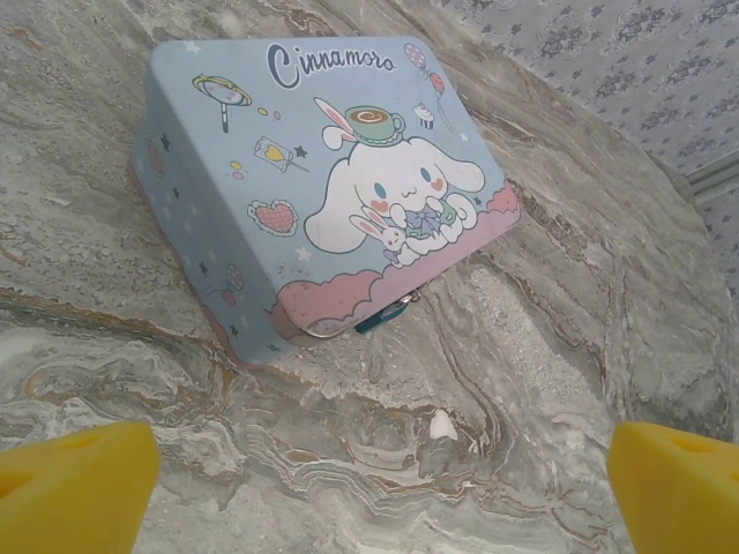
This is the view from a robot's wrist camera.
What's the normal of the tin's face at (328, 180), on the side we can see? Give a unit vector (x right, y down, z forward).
[0.55, -0.33, -0.76]
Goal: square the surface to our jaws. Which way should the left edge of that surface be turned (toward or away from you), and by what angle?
turn it away from me by 35°
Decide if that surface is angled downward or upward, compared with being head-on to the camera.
upward
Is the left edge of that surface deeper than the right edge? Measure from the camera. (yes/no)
no
